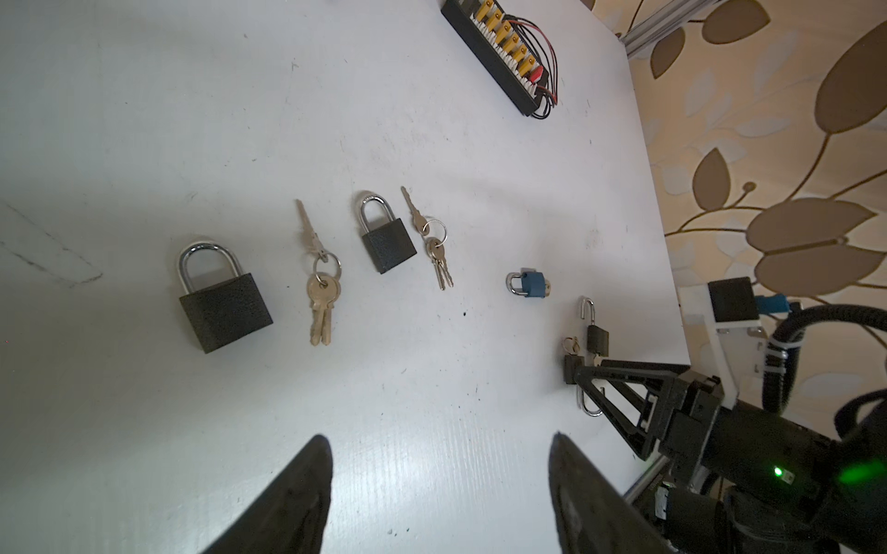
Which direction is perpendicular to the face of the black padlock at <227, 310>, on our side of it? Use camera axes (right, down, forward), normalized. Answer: [0.62, -0.17, -0.77]
